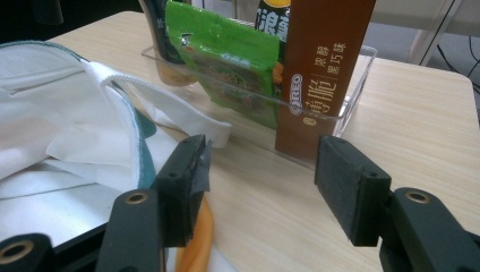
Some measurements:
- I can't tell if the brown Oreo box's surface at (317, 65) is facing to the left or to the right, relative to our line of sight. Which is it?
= left
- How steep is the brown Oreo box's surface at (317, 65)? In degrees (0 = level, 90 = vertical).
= 89 deg
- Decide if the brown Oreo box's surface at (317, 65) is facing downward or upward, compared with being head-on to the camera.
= down
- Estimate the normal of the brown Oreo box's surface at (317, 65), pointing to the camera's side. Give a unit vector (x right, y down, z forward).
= [-0.45, 0.63, -0.64]
